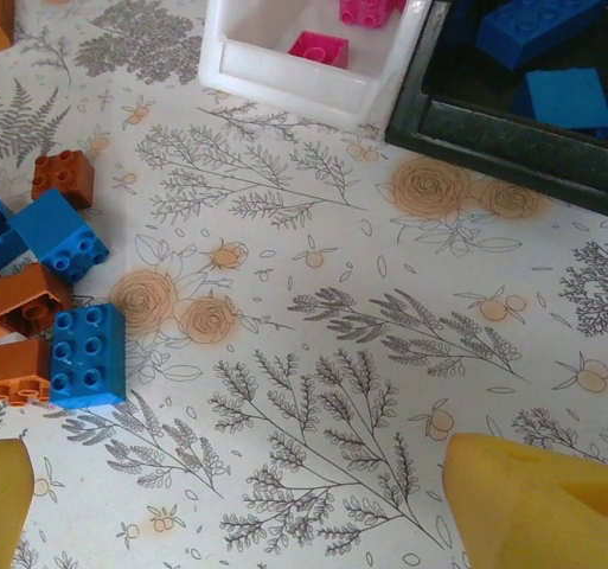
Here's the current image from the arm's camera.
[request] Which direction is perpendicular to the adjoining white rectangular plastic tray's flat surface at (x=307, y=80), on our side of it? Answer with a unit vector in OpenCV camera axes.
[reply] (-0.42, 0.36, -0.83)
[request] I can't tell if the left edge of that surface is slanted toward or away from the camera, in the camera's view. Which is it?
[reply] Away from the camera.
